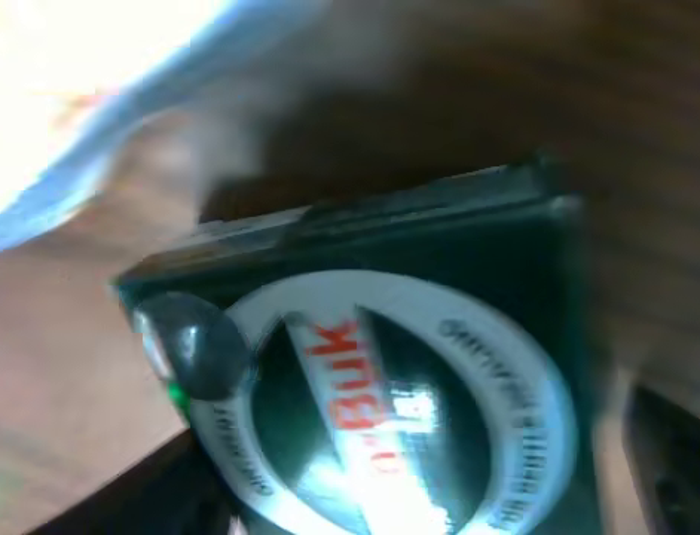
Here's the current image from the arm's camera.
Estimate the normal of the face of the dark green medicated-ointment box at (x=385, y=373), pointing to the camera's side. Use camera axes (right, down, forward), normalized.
x=-0.25, y=0.37, z=-0.89
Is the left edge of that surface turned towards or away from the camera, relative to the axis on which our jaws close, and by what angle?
6° away
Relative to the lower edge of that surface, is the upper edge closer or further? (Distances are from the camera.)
closer
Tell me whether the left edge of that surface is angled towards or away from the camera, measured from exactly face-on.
away
